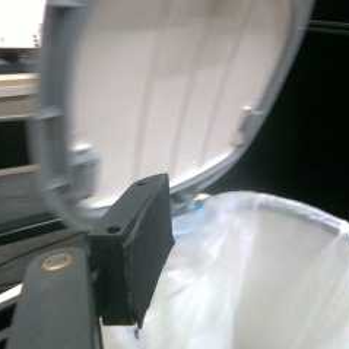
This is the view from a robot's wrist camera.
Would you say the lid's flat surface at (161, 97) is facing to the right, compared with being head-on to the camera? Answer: yes
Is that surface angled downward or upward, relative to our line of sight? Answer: down
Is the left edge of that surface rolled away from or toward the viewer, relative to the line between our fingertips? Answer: toward
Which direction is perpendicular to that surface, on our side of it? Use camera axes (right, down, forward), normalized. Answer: (0.64, 0.56, -0.52)
